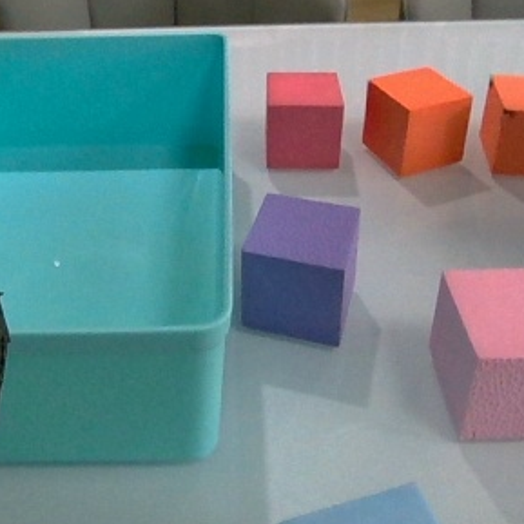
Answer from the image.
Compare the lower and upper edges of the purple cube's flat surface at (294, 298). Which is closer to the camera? Upper
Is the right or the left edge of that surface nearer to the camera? Right
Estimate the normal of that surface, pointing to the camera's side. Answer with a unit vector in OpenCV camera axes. x=-0.24, y=0.67, z=-0.70
